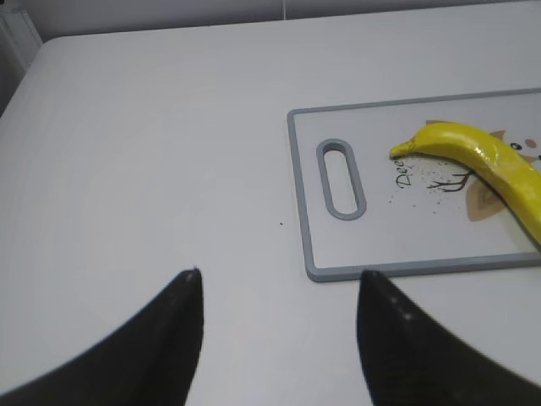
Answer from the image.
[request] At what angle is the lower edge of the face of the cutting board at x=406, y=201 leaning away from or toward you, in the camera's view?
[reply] Toward by 38 deg.
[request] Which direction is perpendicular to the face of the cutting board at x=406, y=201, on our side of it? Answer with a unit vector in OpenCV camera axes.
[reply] x=-0.08, y=-0.61, z=-0.79
